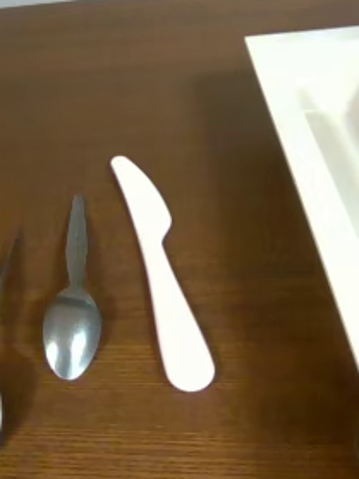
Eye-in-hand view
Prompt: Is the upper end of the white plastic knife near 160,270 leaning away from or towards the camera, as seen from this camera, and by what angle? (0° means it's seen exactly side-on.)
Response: away by 42°

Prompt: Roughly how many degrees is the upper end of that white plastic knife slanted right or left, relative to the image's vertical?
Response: left by 14°

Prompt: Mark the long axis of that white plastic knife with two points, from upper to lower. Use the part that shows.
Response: 131,152 and 191,392

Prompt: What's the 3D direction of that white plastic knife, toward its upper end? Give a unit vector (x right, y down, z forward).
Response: (-0.21, -0.71, 0.68)

